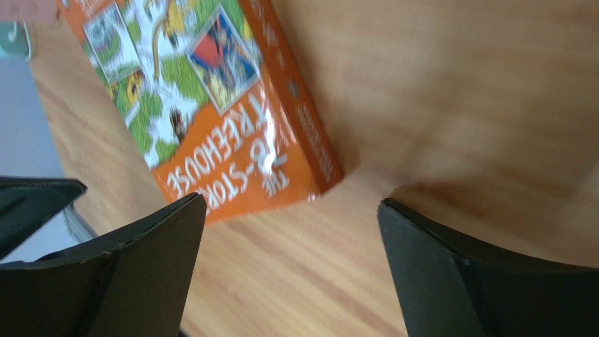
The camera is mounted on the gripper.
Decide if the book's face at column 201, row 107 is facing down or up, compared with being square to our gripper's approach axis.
Up
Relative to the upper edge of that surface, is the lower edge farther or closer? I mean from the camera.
Farther
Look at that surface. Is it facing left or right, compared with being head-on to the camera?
Left
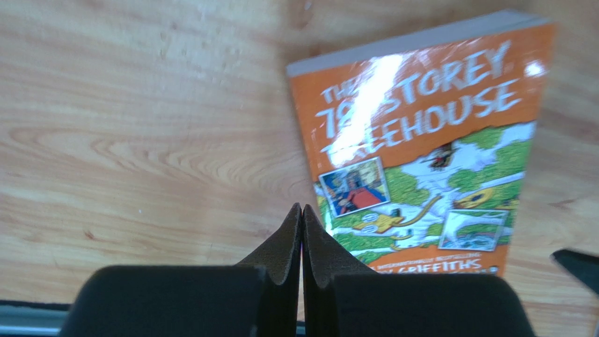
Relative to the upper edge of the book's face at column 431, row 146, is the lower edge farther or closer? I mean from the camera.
Farther
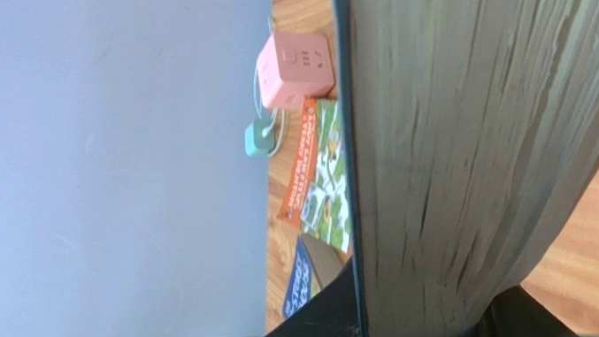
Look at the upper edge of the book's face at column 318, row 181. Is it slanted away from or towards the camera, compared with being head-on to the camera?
Away from the camera
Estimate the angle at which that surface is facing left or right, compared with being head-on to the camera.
63 deg left
